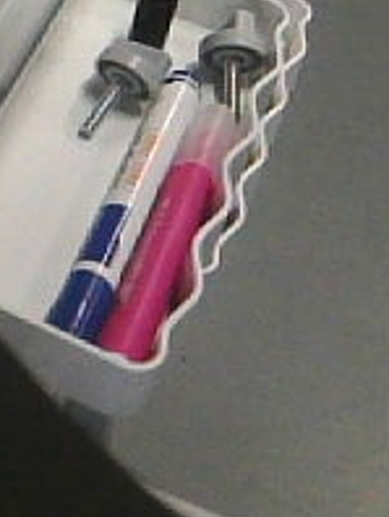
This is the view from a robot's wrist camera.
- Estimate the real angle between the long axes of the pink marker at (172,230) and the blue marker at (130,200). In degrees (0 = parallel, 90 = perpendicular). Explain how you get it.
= Ends: lower (120,357); upper (224,106)
Axis, upper to lower (right, down, forward): [-0.27, 0.66, -0.70]
Other ends: upper (189,68); lower (70,335)
Other axis, lower to upper: [0.27, -0.67, 0.70]
Result: 0°
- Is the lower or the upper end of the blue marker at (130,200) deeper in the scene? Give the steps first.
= Ends: upper (189,68); lower (70,335)
Axis, lower to upper (right, down, forward): [0.27, -0.67, 0.70]
Result: upper
